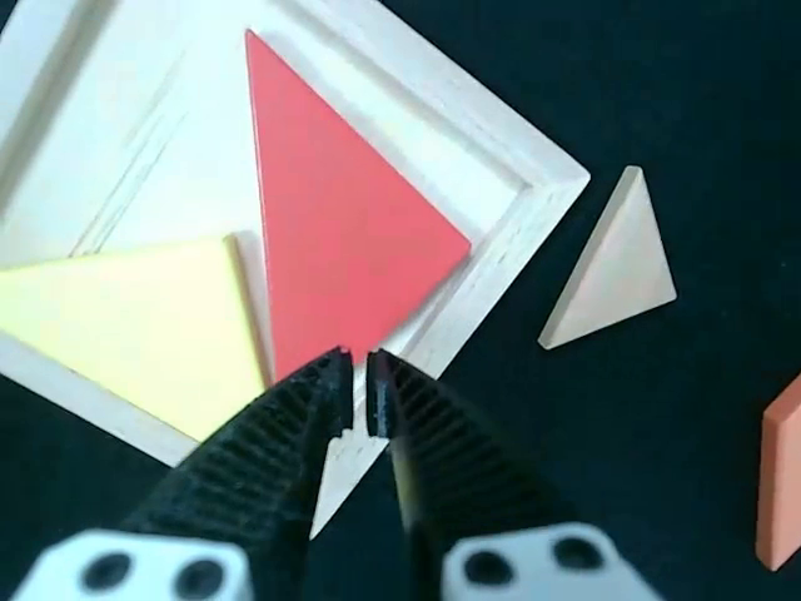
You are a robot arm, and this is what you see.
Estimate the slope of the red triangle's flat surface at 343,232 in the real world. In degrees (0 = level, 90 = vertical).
0°.

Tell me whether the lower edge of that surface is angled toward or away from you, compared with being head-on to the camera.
Away from me.

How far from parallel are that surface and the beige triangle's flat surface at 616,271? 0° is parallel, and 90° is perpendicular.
1°.

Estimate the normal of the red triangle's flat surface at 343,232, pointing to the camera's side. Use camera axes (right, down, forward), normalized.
[0.07, 0.28, -0.96]

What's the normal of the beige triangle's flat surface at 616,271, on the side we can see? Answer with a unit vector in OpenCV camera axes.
[0.08, 0.26, -0.96]

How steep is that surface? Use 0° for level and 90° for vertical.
1°.

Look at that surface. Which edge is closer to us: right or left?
The left edge.

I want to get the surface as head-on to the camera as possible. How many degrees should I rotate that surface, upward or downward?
Turn it 14° upward.

